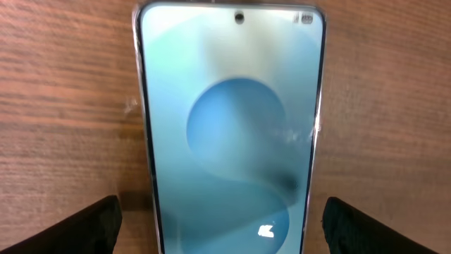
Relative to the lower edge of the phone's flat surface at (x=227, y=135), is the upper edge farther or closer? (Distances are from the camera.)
closer
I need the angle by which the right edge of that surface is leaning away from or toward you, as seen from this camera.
away from me by 12 degrees
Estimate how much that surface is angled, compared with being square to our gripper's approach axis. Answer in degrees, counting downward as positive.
-10
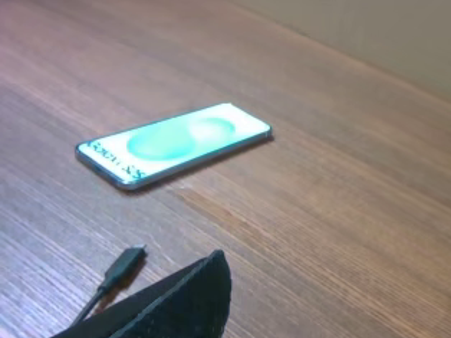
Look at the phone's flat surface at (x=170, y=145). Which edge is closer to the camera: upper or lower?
the lower edge
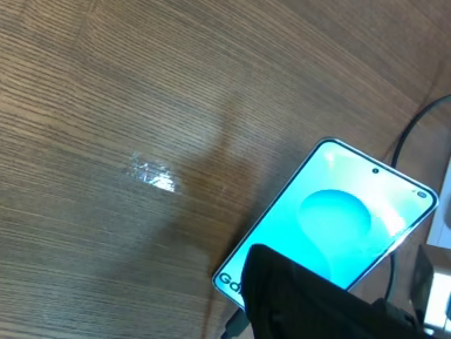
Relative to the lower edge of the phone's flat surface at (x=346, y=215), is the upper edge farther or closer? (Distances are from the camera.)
closer
